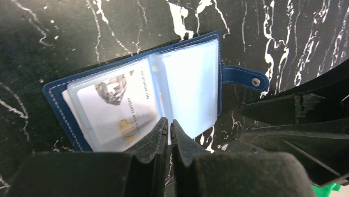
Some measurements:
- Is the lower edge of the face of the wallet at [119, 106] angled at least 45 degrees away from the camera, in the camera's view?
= no
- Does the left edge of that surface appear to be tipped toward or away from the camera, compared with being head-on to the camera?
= toward
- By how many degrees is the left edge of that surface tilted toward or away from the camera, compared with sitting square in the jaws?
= toward by 30 degrees
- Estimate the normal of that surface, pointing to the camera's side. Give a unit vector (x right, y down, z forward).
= [0.51, 0.33, -0.79]
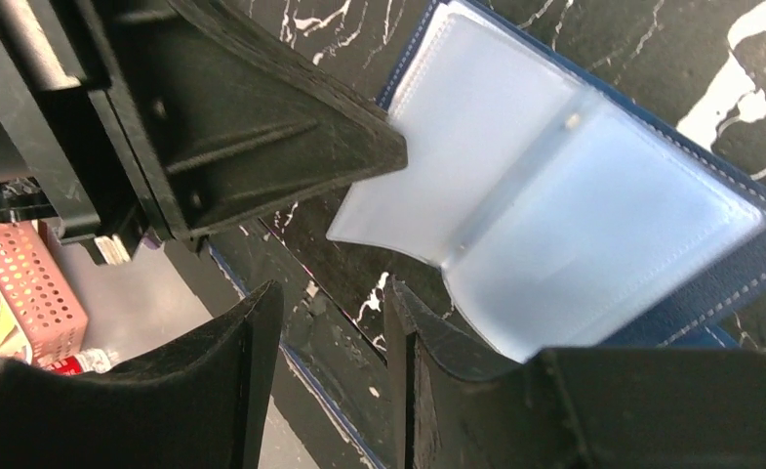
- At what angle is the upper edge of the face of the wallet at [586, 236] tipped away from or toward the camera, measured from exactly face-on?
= toward by 8 degrees
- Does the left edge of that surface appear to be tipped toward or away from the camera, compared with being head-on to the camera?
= away
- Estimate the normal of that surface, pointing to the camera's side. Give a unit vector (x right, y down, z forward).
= [-0.58, 0.12, -0.80]
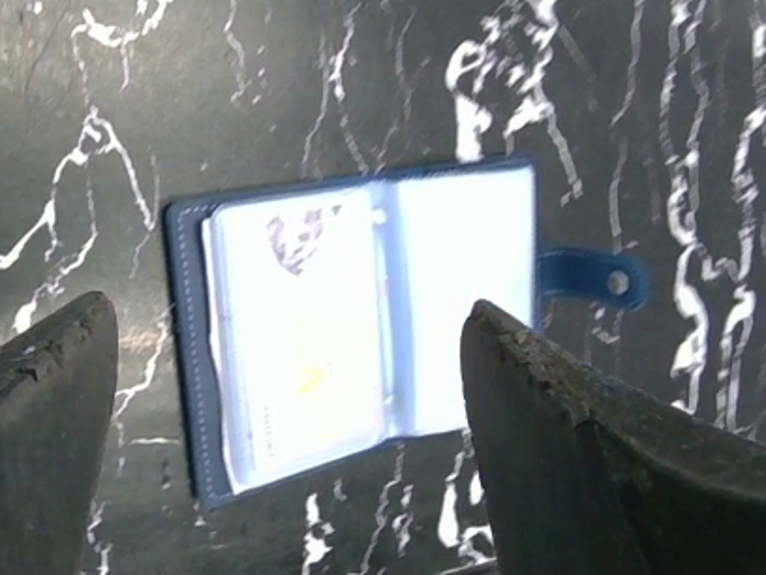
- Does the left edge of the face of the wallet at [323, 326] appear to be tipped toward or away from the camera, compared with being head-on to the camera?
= toward
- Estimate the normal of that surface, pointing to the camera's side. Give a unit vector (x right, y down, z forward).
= [0.57, 0.15, -0.80]
